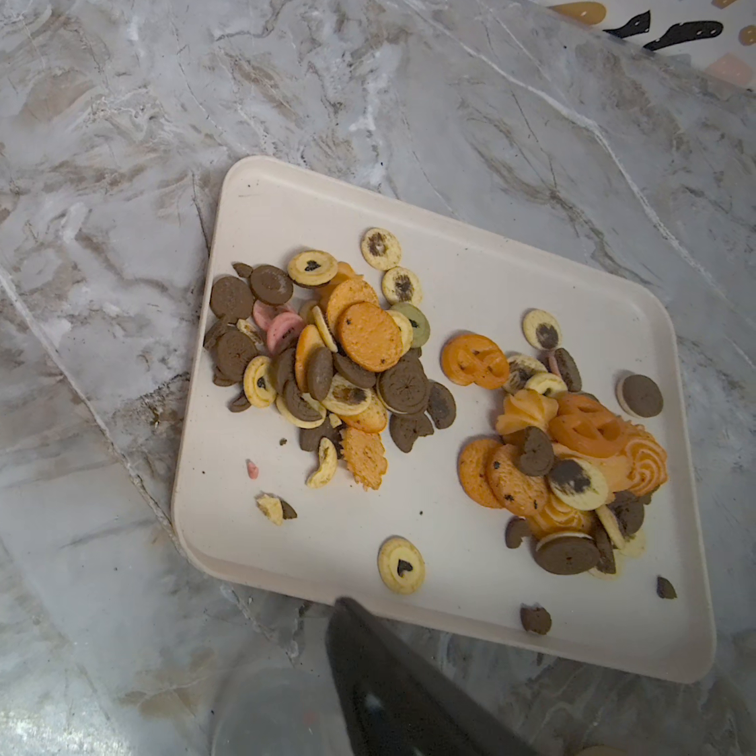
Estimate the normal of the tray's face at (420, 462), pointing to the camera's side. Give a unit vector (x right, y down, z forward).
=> (0.65, -0.22, -0.73)
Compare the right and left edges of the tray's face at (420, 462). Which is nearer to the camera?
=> Left
